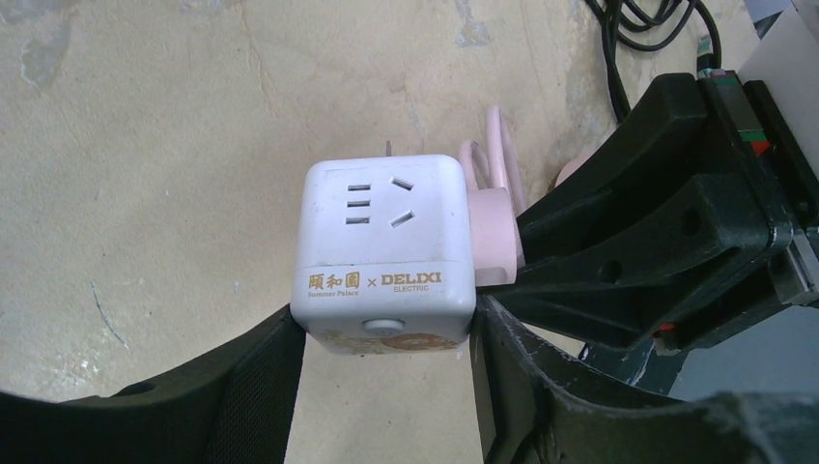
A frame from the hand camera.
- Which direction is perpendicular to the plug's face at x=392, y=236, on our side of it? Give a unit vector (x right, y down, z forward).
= [-0.04, -0.47, -0.88]
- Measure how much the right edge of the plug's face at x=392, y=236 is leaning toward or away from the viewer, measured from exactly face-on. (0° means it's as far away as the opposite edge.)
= Toward the viewer by 5 degrees.
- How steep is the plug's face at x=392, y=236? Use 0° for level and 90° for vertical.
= 39 degrees.
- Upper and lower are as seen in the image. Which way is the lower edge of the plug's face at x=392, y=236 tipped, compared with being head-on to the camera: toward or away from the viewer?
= Toward the viewer.
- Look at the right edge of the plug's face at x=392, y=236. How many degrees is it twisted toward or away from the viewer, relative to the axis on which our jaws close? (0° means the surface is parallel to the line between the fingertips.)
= Toward the viewer by 3 degrees.
